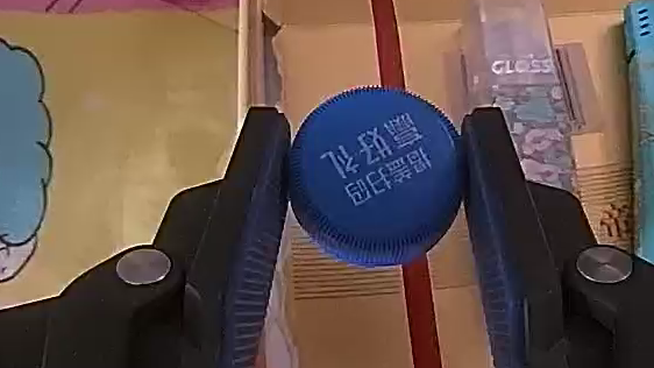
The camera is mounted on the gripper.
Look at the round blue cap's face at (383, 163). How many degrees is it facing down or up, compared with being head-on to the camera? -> up by 24°
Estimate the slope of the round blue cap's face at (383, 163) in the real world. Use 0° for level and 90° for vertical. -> 4°
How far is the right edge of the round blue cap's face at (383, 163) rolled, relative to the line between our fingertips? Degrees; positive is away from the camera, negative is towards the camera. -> -1
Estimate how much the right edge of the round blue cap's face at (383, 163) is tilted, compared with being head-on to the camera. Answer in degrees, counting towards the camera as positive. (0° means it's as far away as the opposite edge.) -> 0
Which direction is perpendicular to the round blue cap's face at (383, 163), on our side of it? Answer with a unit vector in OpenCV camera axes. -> x=-0.07, y=-0.38, z=-0.92
